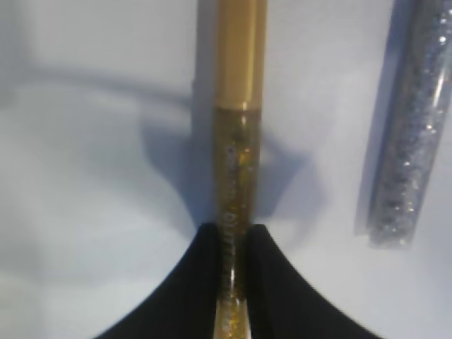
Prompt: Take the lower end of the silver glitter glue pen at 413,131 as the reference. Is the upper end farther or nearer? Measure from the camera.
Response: nearer

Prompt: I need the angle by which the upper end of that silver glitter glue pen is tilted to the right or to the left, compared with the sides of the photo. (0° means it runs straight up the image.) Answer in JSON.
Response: {"direction": "right", "degrees": 12}

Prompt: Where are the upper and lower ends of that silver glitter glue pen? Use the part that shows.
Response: 442,0 and 387,249

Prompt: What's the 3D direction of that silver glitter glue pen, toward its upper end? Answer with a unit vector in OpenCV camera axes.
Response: x=0.01, y=-0.91, z=-0.41

